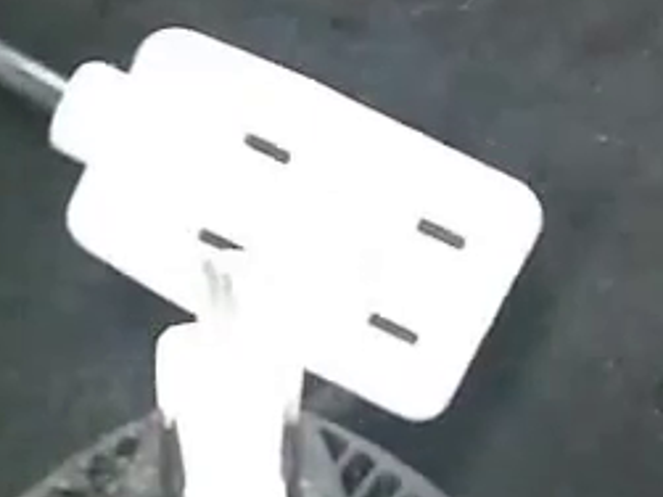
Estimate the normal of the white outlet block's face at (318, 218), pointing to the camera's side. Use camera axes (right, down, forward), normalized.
x=-0.03, y=-0.04, z=-1.00

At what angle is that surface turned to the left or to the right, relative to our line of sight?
to the left by 3°

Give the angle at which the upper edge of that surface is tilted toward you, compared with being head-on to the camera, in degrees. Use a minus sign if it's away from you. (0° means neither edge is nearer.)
-4

